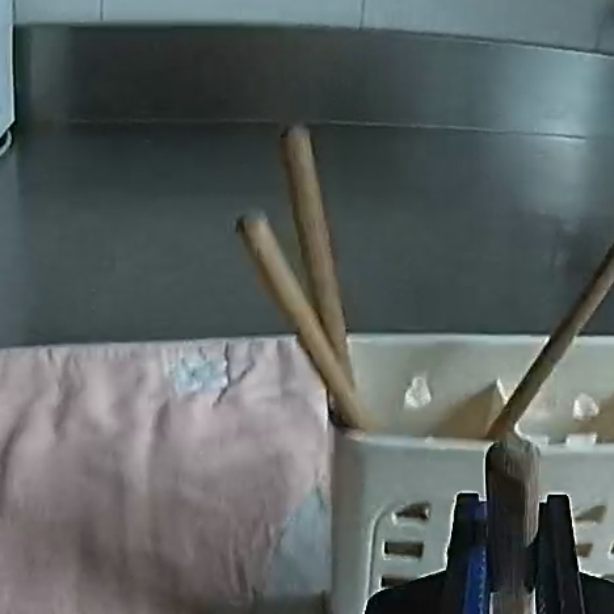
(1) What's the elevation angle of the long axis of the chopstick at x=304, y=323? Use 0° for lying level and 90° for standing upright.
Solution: 61°
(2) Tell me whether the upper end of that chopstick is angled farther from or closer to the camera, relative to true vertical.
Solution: closer
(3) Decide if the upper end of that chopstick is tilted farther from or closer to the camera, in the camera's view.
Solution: closer
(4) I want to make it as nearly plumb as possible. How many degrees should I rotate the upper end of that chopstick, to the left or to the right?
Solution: turn it right by 24°
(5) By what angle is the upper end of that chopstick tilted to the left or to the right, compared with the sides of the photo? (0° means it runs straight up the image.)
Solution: left by 29°
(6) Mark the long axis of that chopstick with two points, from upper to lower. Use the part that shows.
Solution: x=244, y=214 and x=366, y=430
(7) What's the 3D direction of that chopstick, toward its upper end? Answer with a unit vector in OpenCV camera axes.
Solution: x=-0.35, y=-0.64, z=-0.68
